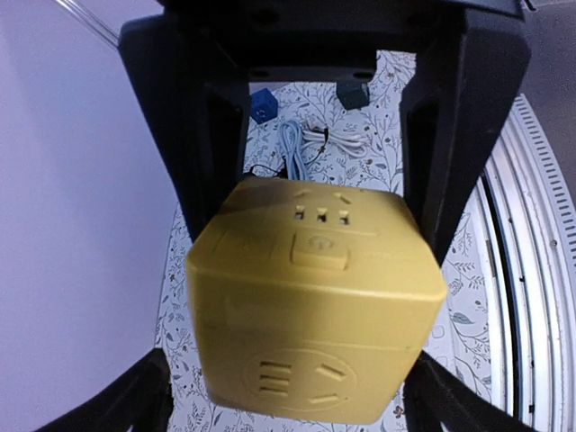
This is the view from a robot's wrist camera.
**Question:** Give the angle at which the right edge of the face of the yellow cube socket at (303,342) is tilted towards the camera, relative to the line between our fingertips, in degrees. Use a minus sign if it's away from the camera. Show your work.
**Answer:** Normal (right, down, forward): x=-0.12, y=0.42, z=-0.90
Line between the fingertips: x=1.00, y=0.00, z=0.01
Result: 7

